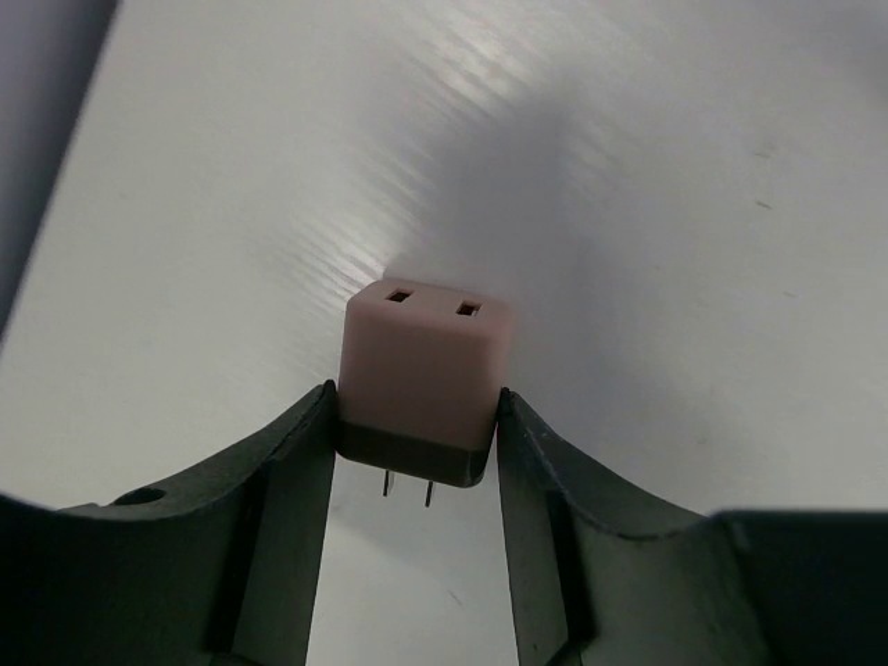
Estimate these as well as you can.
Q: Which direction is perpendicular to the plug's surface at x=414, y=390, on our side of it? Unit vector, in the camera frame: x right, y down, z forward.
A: [-0.13, 0.29, -0.95]
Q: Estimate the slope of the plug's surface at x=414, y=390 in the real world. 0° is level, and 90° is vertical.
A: 2°
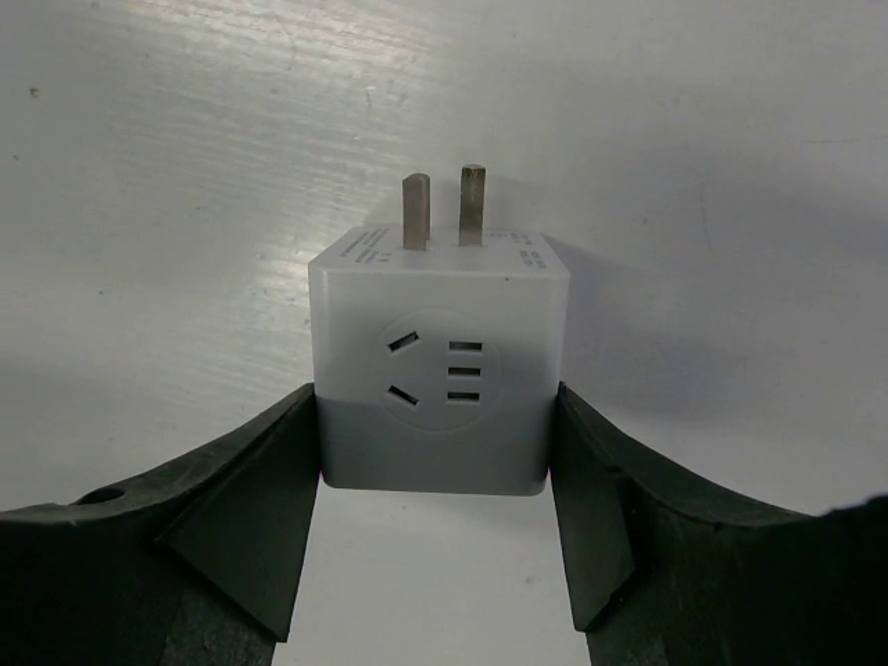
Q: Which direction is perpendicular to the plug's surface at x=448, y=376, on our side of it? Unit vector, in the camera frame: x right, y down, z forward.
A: [-0.02, 0.32, -0.95]
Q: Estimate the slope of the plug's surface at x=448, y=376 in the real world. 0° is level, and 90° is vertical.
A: 4°
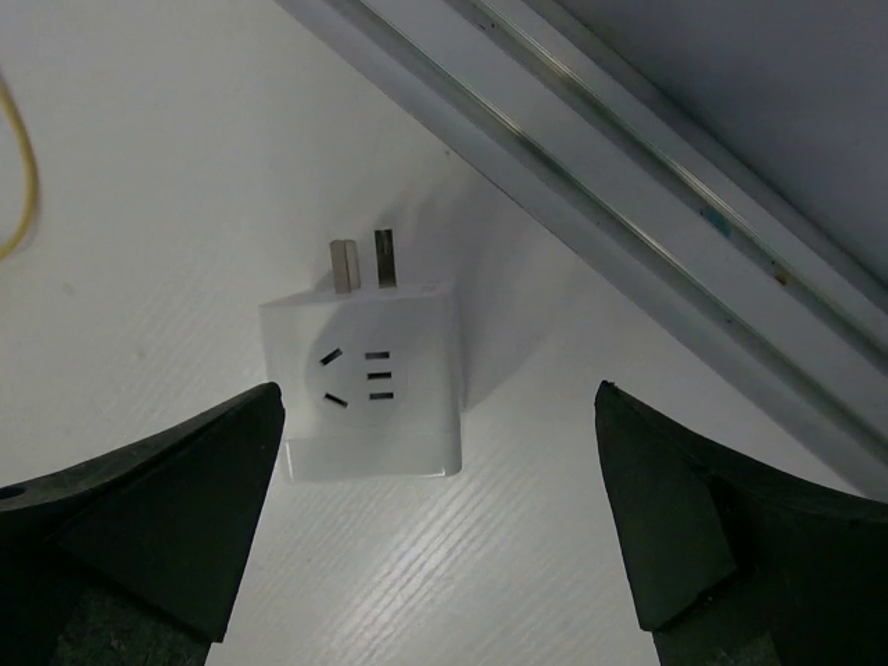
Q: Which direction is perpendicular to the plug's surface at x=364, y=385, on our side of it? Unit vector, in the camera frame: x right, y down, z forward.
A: [-0.07, 0.17, -0.98]
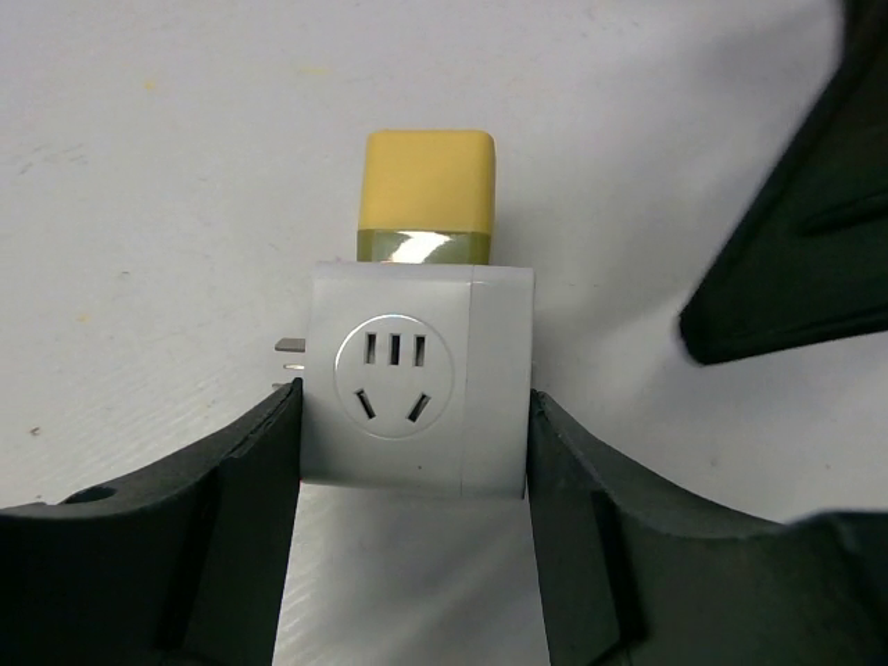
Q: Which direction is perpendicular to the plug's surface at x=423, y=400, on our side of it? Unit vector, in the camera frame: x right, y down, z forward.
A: [-0.07, -0.14, -0.99]
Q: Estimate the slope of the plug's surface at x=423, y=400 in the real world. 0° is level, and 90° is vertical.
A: 14°
